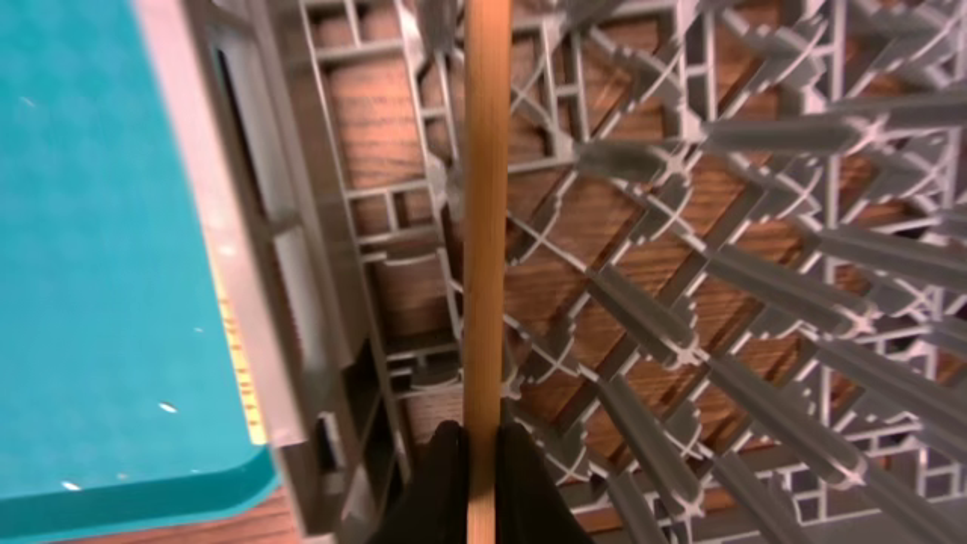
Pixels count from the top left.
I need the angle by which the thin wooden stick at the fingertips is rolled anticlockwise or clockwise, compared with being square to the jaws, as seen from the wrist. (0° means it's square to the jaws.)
Clockwise by 1°.
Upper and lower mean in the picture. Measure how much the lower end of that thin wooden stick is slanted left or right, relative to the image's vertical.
Left by 1°.
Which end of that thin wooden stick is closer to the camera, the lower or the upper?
Upper.
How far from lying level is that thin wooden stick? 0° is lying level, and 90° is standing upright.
1°.
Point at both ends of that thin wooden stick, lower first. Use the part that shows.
x=480, y=543 and x=490, y=0
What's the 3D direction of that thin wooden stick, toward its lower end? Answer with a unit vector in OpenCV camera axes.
(-0.02, 0.96, 0.27)
